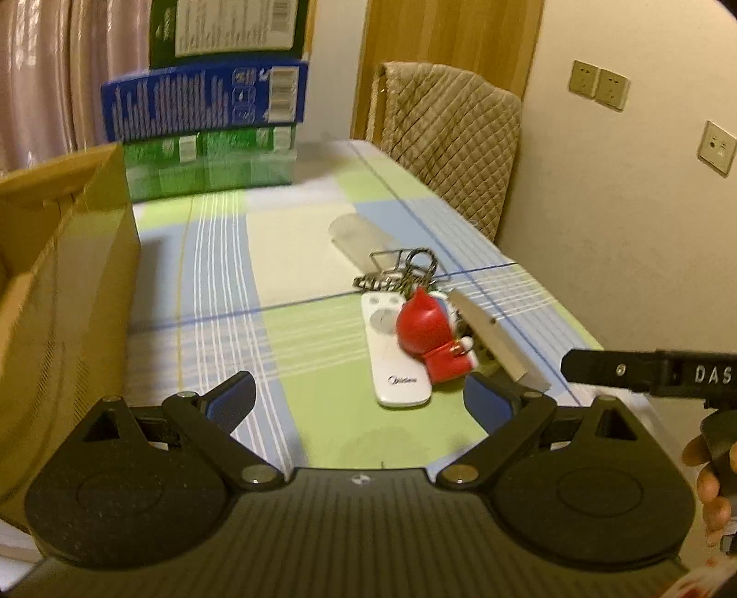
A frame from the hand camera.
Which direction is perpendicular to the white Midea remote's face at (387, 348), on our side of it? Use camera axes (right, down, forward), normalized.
(0.06, -0.75, -0.66)
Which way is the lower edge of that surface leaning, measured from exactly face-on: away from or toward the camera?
Toward the camera.
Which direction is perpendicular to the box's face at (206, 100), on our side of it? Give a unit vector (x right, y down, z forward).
(0.35, 0.67, -0.65)
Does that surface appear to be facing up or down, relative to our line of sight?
Down.
